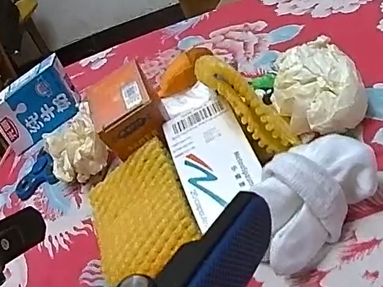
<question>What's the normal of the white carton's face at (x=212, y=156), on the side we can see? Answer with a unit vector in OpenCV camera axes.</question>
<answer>[-0.37, -0.53, -0.76]</answer>
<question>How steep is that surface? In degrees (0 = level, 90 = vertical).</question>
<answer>17 deg</answer>
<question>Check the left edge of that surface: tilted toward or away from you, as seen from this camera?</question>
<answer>Away</answer>
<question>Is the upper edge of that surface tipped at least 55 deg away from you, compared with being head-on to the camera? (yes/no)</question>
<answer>No</answer>
